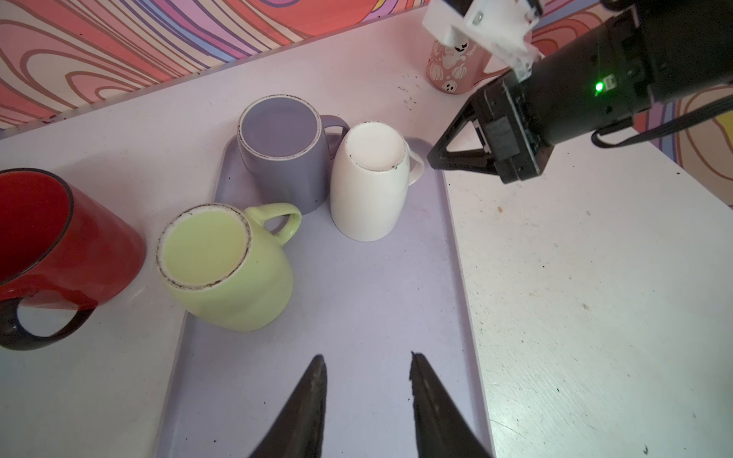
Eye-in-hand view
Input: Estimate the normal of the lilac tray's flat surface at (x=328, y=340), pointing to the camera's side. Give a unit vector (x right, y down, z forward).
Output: (0.10, -0.41, -0.91)
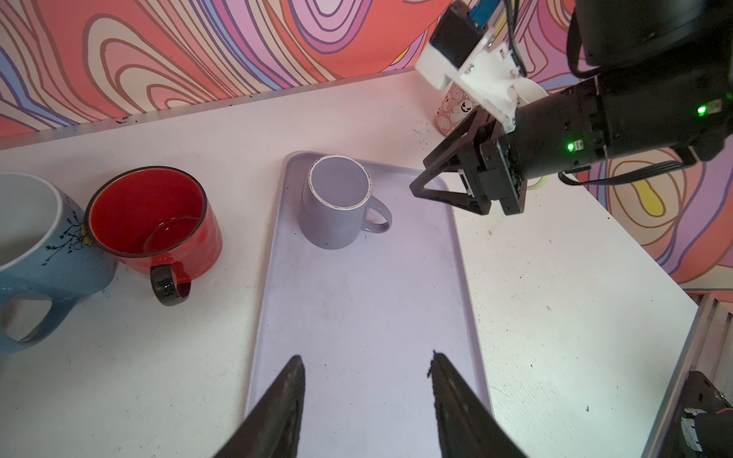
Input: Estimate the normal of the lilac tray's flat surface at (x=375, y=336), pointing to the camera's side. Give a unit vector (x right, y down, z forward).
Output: (0.25, -0.46, -0.85)
